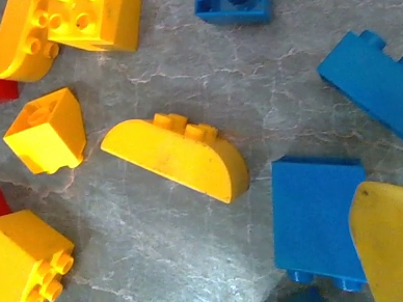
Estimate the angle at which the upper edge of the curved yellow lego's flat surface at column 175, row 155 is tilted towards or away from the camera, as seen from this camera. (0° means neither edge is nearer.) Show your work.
Normal (right, down, forward): [-0.32, 0.07, -0.94]
Result: 5 deg towards the camera
